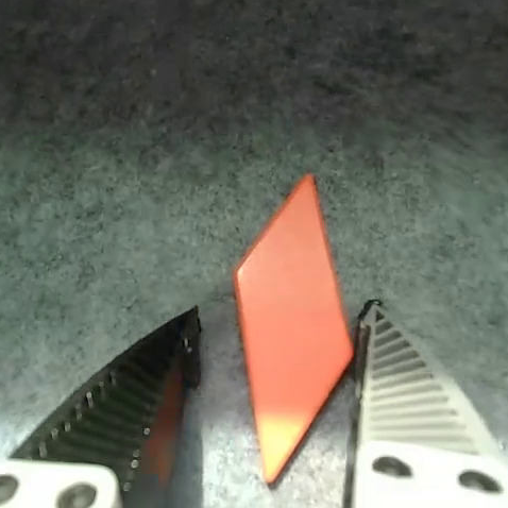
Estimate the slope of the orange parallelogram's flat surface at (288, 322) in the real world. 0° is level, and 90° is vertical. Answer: 1 deg
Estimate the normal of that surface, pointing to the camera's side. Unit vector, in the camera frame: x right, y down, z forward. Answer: x=0.03, y=-0.27, z=-0.96
